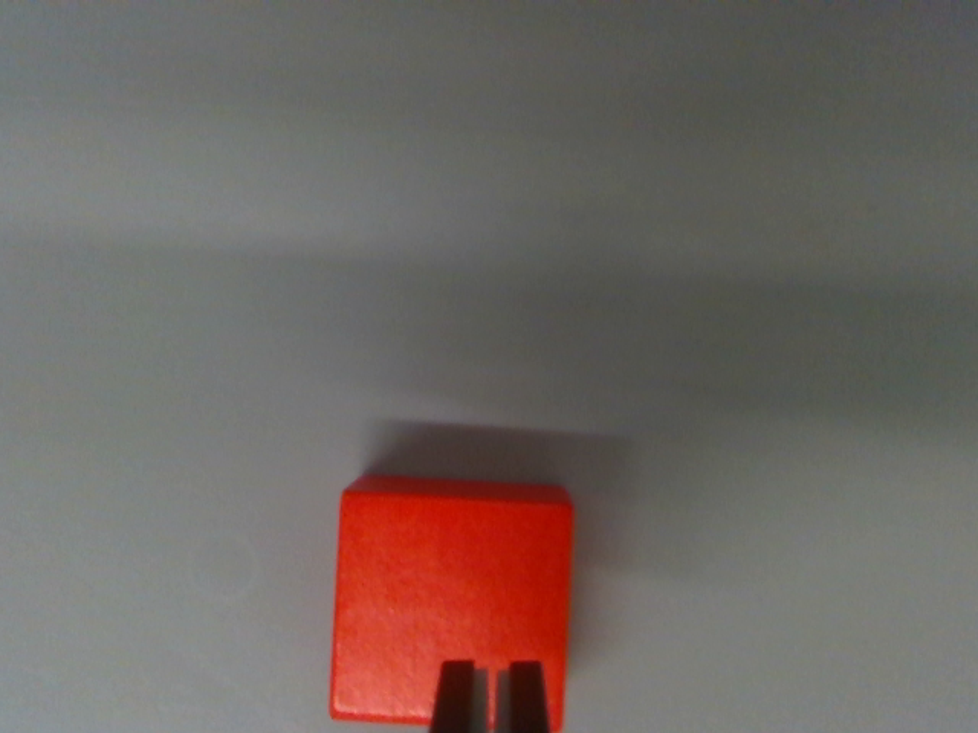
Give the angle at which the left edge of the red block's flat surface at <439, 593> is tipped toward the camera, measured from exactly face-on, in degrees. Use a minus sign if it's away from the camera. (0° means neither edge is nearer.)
-4
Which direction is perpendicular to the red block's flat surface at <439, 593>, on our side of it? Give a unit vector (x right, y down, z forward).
[-0.01, -0.01, -1.00]
